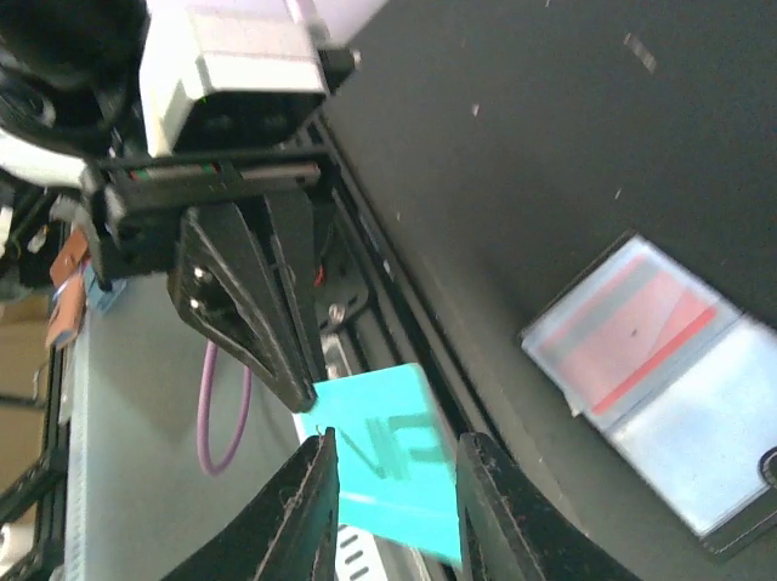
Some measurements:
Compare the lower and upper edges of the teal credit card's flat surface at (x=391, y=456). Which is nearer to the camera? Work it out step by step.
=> Normal (right, down, forward): x=-0.77, y=0.21, z=-0.60
Result: upper
